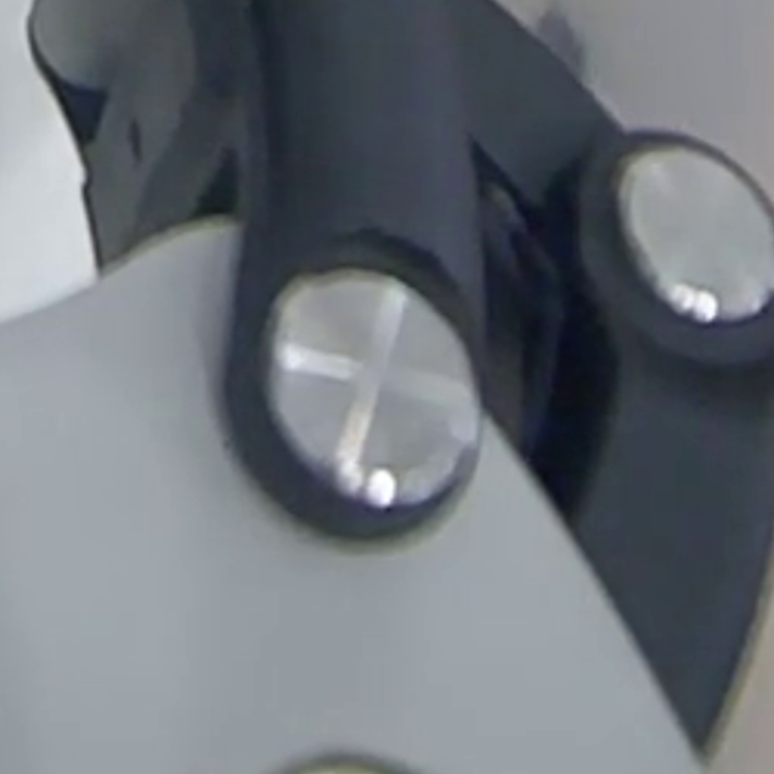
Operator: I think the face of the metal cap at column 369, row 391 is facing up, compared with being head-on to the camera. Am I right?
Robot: yes
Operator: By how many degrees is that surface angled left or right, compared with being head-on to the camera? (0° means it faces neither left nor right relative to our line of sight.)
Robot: right by 20 degrees
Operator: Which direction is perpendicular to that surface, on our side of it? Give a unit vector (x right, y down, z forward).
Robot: [0.33, -0.40, -0.85]
